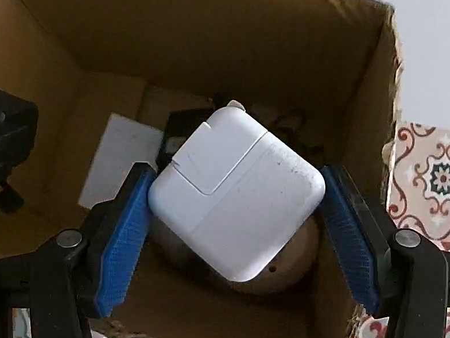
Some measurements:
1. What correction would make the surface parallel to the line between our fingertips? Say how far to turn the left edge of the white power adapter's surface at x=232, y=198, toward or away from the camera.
turn it 6 degrees toward the camera
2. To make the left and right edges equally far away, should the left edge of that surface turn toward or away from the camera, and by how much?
turn it 7 degrees toward the camera
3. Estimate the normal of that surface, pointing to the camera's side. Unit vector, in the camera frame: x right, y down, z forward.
x=-0.14, y=-0.08, z=-0.99
